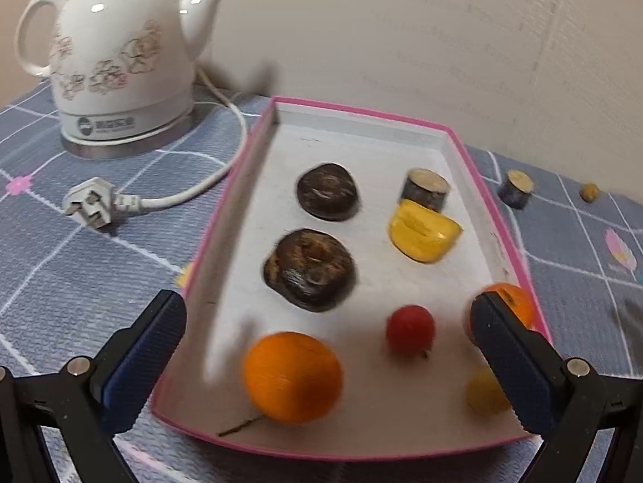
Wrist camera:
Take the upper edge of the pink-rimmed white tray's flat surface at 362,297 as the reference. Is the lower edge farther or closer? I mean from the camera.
Closer.
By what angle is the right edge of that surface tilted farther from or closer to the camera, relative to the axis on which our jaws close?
8 deg farther.
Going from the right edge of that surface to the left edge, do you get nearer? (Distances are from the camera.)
Yep.
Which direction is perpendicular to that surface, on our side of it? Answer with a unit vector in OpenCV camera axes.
x=0.13, y=-0.69, z=-0.71
